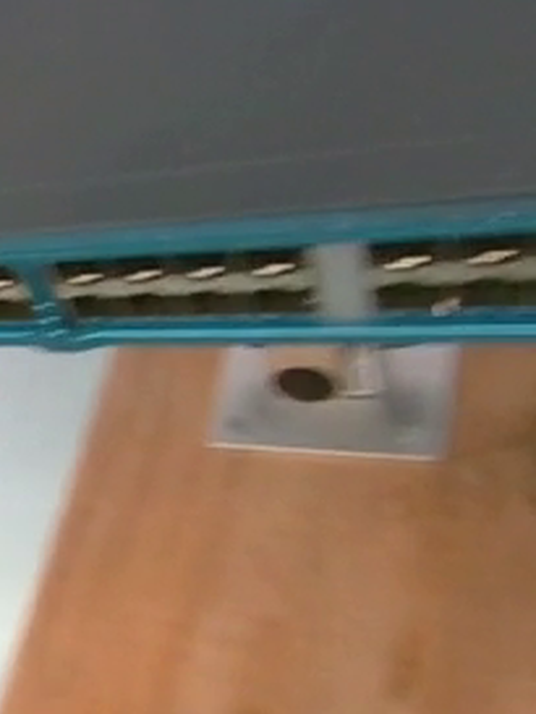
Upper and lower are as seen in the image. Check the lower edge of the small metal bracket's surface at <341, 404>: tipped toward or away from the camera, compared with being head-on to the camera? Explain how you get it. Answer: Normal (right, down, forward): x=-0.19, y=-0.53, z=-0.82
Result: toward the camera
